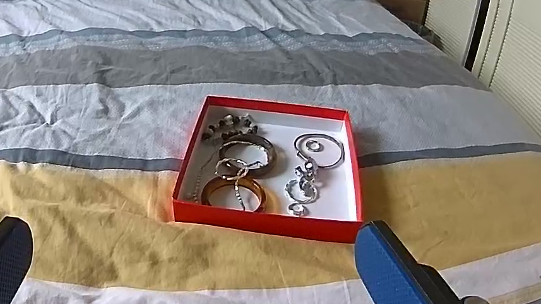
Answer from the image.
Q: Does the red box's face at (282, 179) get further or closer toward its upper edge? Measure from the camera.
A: further
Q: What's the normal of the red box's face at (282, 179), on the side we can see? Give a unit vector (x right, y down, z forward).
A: (0.13, -0.73, -0.67)
